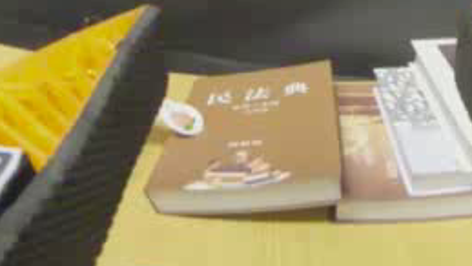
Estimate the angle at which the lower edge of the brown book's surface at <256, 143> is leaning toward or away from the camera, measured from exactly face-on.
Toward by 54°.
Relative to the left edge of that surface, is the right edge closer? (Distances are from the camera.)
Yes.
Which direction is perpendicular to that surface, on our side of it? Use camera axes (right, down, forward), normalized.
(-0.25, -0.80, -0.55)
